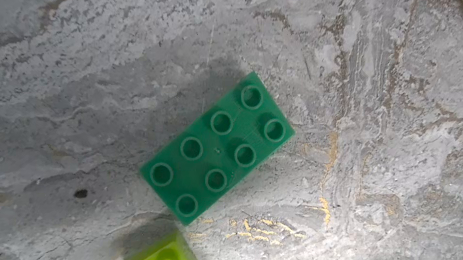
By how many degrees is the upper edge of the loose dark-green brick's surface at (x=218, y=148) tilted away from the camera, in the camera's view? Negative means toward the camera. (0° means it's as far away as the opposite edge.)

-4

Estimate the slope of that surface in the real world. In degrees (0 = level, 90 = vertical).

1 degree

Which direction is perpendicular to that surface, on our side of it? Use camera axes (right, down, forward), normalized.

[0.08, 0.01, -1.00]

